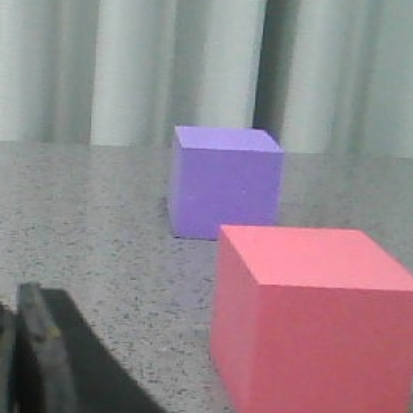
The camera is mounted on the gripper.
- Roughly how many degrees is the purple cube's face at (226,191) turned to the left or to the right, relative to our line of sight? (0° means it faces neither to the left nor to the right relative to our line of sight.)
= To the right by 9 degrees
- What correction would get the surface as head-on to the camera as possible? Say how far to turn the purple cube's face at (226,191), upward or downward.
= Turn it upward by 19 degrees
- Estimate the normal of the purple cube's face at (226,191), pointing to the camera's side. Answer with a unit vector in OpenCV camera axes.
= [0.12, 0.34, -0.93]
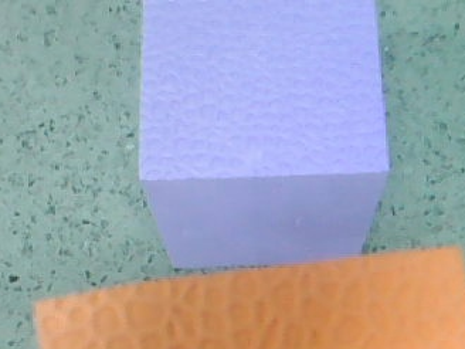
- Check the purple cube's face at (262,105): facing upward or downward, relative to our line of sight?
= Upward
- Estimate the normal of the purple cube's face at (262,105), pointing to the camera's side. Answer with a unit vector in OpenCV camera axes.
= [-0.05, -0.48, -0.88]
